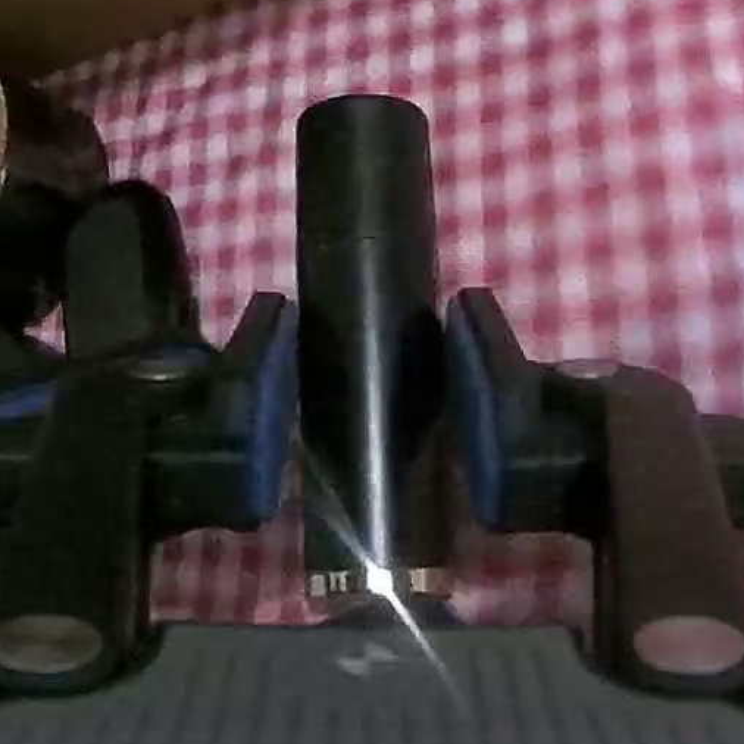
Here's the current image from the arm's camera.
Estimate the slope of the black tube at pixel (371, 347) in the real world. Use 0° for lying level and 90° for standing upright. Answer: 7 degrees
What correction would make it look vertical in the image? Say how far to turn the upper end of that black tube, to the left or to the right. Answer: turn it right by 3 degrees
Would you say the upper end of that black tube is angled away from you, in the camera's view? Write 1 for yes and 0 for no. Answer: 1
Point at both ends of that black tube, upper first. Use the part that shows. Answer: (360, 97) and (382, 596)
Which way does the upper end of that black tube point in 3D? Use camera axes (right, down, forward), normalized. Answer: x=-0.04, y=-0.93, z=0.37
